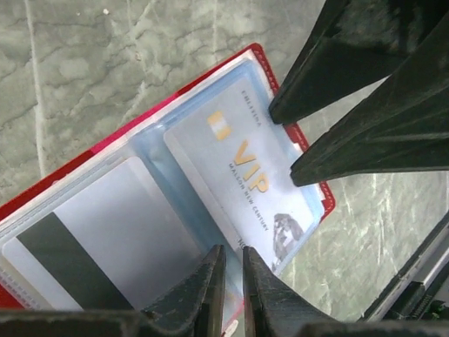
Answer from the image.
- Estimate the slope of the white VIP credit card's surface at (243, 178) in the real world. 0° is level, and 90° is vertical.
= 1°
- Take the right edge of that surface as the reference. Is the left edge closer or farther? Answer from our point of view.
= closer
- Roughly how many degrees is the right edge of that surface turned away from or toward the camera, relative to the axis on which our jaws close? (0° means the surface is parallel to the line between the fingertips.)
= 39° away
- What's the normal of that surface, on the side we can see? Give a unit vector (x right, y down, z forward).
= (0.59, -0.04, -0.81)
